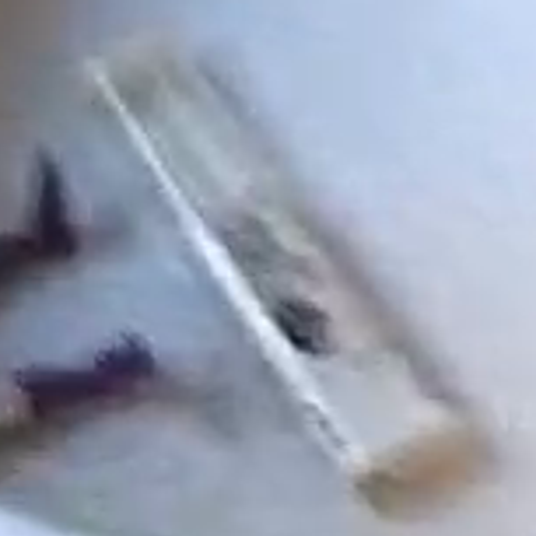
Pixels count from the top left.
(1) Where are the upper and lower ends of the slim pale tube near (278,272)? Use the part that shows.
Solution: (128,44) and (438,494)
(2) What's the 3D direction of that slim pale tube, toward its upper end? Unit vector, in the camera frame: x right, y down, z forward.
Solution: (-0.49, -0.70, 0.52)
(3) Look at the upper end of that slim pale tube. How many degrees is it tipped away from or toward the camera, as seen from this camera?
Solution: 31 degrees away from the camera
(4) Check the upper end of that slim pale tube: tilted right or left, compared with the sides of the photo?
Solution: left
